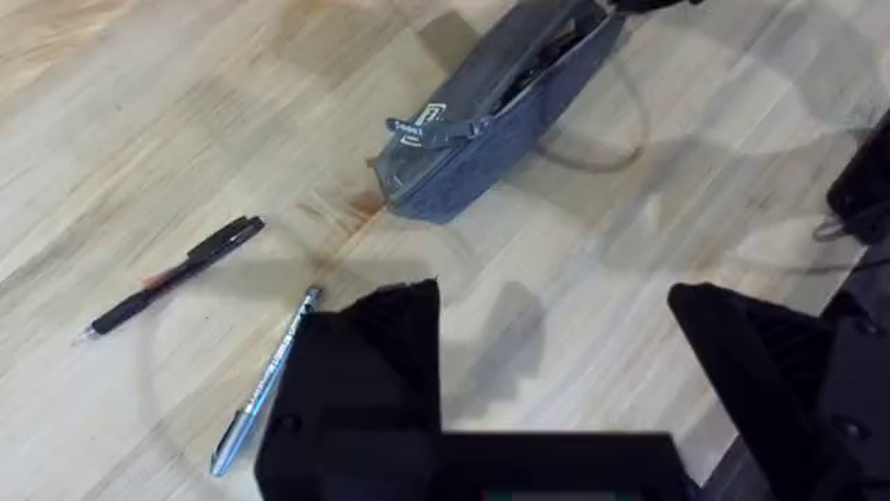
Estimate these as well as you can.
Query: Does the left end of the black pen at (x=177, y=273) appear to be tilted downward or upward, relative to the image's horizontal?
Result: downward
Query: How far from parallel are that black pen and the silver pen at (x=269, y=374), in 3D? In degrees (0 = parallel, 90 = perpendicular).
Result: 25°
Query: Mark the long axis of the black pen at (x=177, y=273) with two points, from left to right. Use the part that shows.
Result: (x=83, y=338) and (x=259, y=217)
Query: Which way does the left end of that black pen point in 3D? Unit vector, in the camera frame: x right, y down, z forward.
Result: x=-0.76, y=0.60, z=-0.26
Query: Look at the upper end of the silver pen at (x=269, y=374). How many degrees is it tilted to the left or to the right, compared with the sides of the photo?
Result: to the right by 28°
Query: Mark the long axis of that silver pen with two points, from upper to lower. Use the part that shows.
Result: (x=316, y=286) and (x=214, y=475)
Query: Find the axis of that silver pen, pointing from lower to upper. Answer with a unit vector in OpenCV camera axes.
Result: x=0.42, y=-0.87, z=0.25
